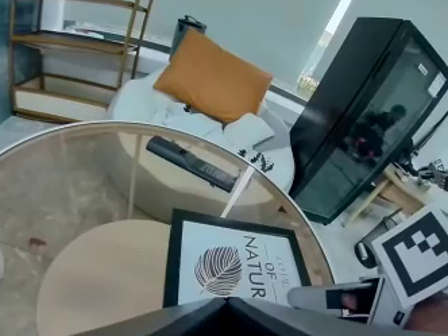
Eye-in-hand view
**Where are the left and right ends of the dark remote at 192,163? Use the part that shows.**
149,140 and 233,186

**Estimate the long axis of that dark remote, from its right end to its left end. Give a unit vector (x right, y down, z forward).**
[-0.87, -0.49, -0.01]

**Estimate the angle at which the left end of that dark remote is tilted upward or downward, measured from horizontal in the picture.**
29° upward.

